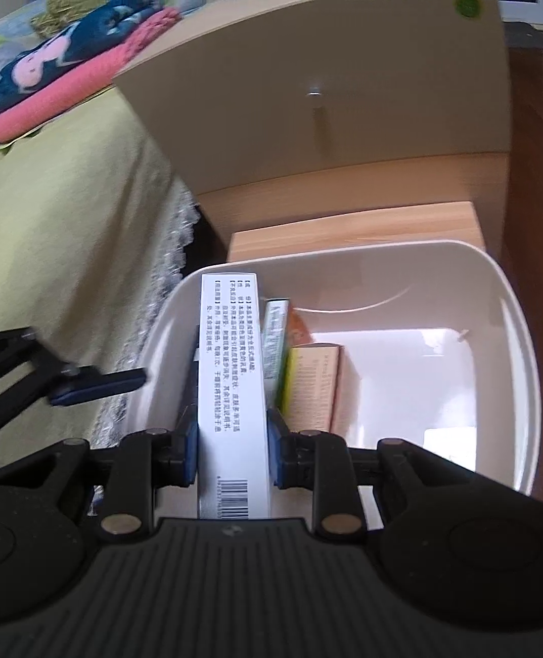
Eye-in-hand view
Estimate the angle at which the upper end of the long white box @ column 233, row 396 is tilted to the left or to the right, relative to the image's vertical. To the left by 1°.
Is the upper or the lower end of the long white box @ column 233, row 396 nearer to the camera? The lower end.
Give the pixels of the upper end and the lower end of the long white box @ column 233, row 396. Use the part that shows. column 231, row 273 and column 235, row 519
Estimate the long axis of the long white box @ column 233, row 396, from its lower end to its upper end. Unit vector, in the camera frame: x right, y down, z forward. x=-0.07, y=-0.84, z=0.54
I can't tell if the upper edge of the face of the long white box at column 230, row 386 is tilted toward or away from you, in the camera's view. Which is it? Away from me.
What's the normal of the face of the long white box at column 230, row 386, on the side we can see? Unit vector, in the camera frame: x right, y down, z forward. x=0.10, y=-0.55, z=-0.83
